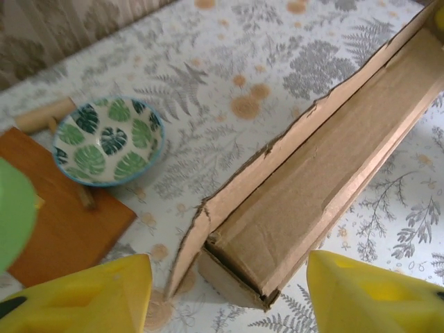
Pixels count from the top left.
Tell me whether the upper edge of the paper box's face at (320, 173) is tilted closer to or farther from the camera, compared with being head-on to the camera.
Farther

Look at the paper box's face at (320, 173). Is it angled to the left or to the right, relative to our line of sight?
Right

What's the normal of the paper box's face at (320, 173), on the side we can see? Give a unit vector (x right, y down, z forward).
x=0.16, y=-0.34, z=-0.93

